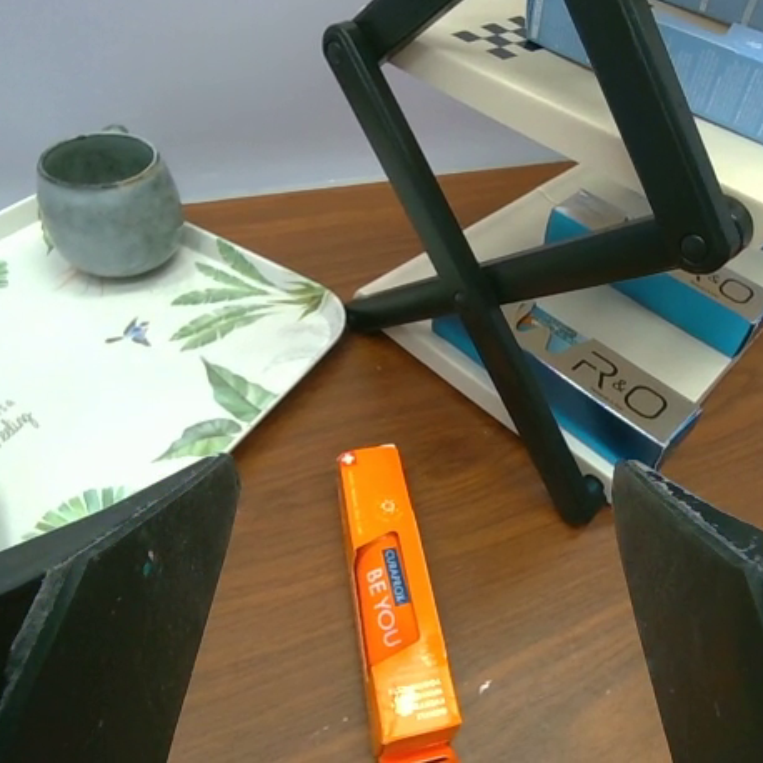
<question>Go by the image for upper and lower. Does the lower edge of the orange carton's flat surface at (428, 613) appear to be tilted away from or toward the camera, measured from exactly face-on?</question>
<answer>Toward</answer>
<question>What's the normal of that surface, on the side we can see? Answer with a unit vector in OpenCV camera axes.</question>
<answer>[0.05, -0.64, -0.77]</answer>
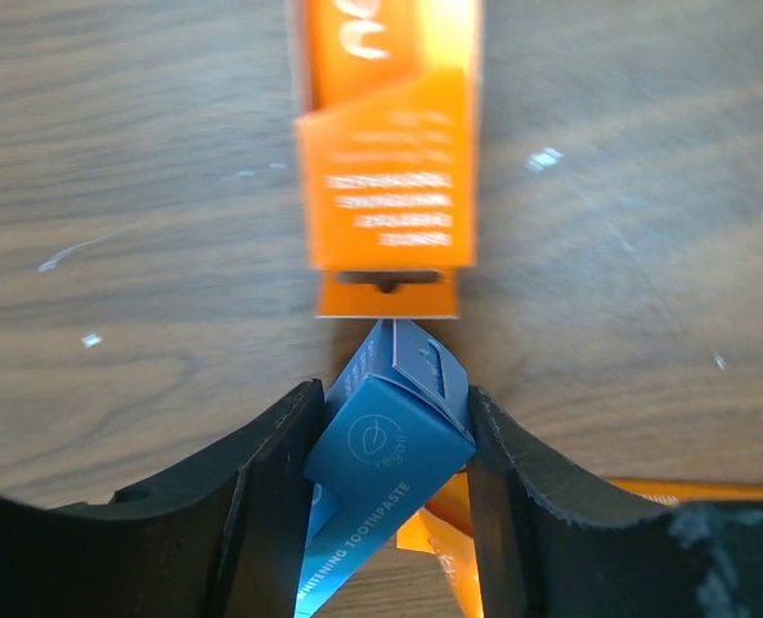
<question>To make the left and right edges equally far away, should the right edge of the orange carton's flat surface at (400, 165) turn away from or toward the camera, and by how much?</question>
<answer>Turn it away from the camera by 3°</answer>
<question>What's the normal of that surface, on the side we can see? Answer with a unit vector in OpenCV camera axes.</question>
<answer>[-0.09, 0.38, -0.92]</answer>
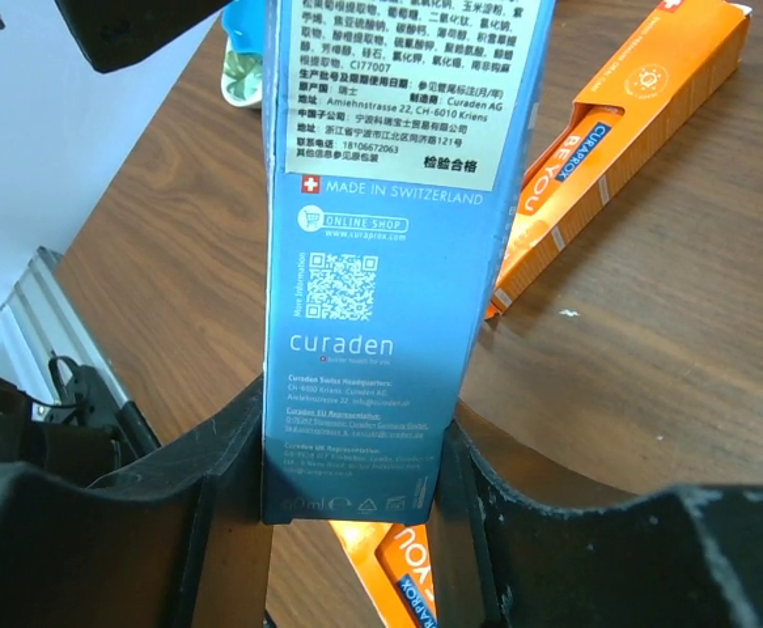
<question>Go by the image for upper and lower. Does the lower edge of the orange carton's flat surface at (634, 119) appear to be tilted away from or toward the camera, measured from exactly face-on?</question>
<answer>Toward</answer>
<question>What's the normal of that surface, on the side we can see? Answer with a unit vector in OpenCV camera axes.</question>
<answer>[-0.48, -0.25, -0.84]</answer>
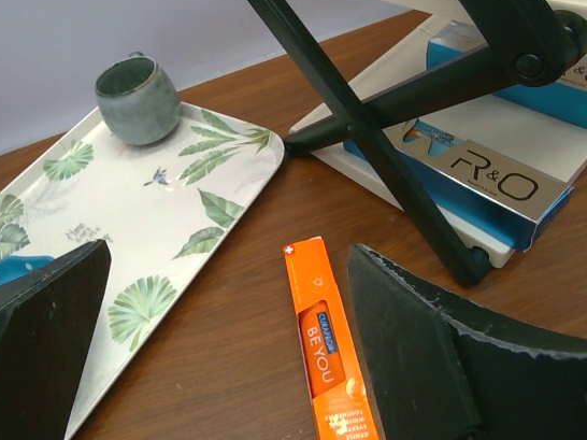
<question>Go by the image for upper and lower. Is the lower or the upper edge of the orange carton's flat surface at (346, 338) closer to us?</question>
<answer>Lower</answer>
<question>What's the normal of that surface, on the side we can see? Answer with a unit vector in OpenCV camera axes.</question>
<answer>[-0.13, -0.54, -0.83]</answer>
